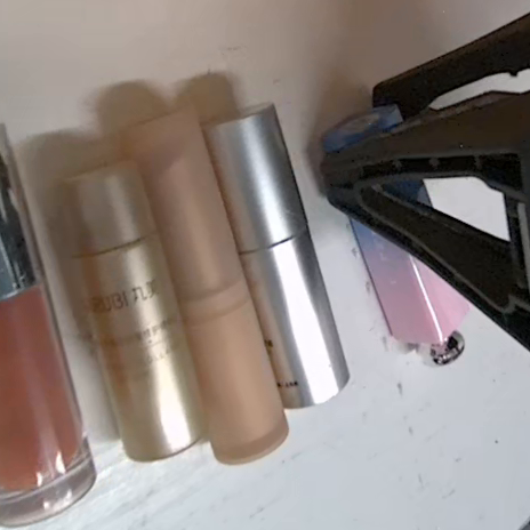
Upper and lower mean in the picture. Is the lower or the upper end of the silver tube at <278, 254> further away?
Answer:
lower
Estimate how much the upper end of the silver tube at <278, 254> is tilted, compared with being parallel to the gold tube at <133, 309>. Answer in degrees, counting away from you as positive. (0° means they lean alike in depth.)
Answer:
-5
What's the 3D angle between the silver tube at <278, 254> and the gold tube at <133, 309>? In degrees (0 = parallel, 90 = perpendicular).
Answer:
7 degrees
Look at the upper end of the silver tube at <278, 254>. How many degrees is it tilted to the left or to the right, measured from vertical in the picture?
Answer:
left by 16 degrees
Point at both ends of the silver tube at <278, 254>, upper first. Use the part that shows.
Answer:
<237, 111> and <321, 404>
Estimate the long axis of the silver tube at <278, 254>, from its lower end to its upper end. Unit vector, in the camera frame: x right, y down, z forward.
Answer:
[-0.29, -0.93, -0.24]
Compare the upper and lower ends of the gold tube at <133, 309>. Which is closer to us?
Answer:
upper
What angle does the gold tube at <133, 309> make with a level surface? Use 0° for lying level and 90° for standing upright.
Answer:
2 degrees
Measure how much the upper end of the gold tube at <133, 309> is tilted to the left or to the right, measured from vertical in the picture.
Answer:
left by 12 degrees
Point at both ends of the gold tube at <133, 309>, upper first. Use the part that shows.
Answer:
<103, 166> and <164, 459>
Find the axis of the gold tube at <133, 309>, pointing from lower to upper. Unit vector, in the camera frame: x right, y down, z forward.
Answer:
[-0.21, -0.96, -0.15]
